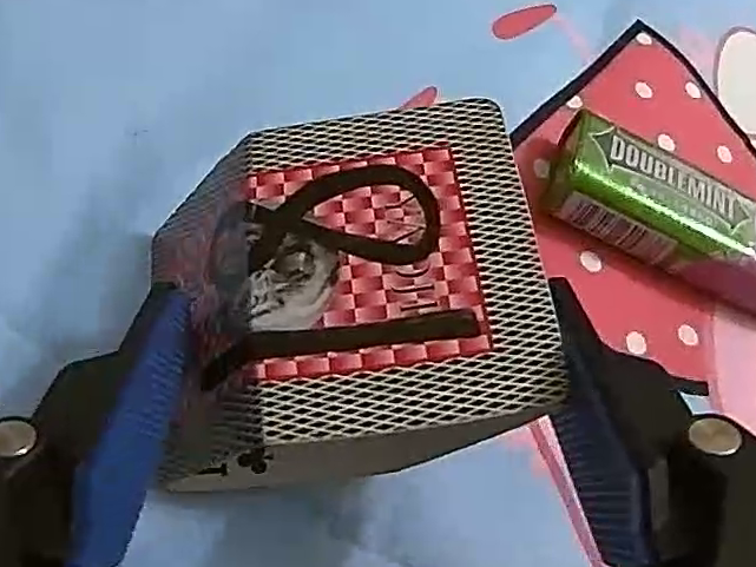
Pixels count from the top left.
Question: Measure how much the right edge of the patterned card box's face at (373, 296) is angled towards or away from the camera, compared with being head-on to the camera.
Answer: Away by 1°

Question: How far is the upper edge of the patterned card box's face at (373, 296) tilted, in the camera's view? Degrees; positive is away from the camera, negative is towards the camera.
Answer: 22

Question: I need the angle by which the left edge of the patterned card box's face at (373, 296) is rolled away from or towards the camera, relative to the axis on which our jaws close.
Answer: Away by 1°

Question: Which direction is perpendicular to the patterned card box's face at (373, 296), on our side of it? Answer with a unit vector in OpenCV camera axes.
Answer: x=0.01, y=-0.40, z=-0.92

